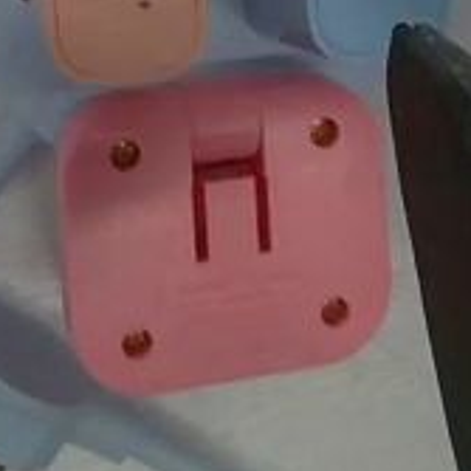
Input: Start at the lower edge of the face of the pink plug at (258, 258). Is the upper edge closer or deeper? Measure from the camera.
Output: closer
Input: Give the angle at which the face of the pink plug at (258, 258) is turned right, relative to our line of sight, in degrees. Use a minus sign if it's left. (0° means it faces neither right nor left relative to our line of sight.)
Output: 15
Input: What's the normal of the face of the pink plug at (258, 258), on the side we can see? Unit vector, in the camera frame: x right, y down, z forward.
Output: [0.24, 0.27, -0.93]
